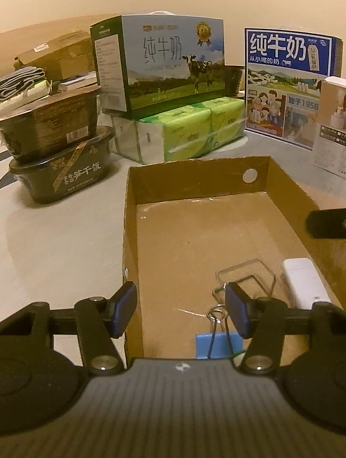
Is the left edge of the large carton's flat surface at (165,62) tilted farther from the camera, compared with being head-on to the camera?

Nope.

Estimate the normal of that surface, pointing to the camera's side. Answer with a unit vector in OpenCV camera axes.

(0.66, 0.43, -0.61)

